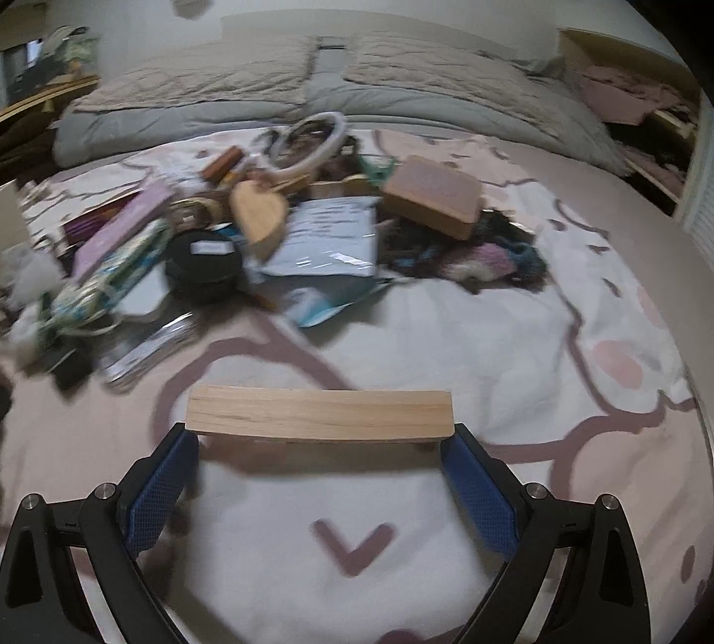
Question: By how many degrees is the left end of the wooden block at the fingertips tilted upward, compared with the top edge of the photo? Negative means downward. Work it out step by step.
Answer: Ends: left <186, 406>; right <453, 417>
Result: 2

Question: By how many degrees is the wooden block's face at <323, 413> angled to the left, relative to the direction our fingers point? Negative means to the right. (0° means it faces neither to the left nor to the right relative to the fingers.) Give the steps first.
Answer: Normal (right, down, forward): x=0.10, y=-0.52, z=-0.85
Fingers: x=-0.12, y=-0.20, z=0.97
Result: 0

